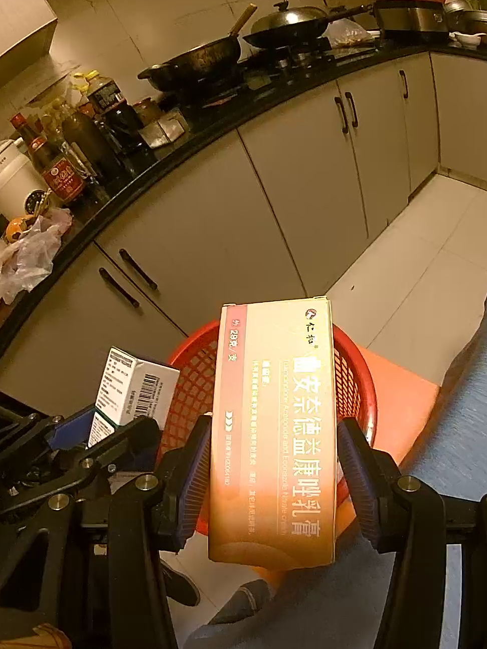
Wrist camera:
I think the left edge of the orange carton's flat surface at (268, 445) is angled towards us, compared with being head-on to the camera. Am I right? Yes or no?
no
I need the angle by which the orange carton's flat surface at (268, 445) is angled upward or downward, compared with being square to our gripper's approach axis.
up by 37°
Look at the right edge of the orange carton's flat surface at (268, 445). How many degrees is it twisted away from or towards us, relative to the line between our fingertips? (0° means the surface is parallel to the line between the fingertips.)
towards by 9°
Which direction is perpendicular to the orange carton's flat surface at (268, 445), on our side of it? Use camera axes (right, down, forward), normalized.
[-0.24, -0.42, -0.88]
